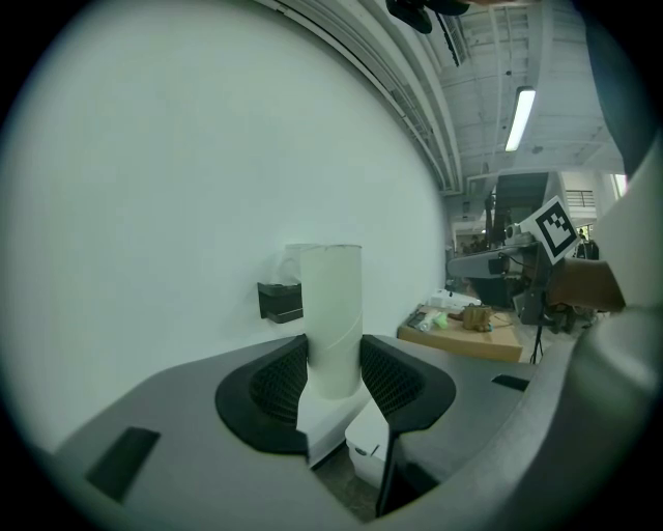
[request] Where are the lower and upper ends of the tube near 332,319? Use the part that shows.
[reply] 336,399 and 328,245
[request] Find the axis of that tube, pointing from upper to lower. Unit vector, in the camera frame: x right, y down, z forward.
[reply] [0.05, 1.00, 0.03]
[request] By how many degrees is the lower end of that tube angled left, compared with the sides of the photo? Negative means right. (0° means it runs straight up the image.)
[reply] -3
